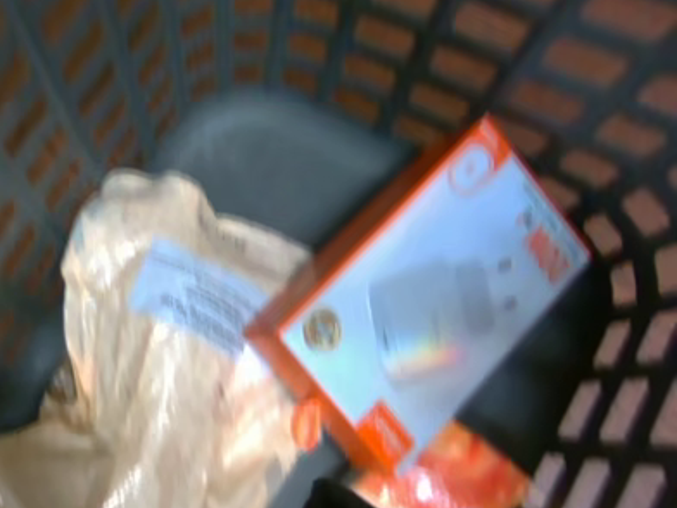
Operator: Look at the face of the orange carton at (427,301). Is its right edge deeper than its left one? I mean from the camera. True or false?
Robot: true
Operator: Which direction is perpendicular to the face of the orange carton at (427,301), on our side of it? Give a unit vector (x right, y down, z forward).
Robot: x=0.55, y=-0.15, z=-0.82
